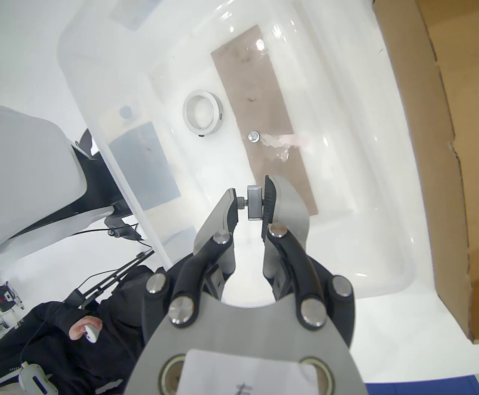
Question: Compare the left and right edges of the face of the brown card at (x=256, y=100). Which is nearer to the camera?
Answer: right

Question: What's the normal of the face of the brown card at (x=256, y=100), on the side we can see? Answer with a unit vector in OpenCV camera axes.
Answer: [-0.30, 0.31, -0.90]

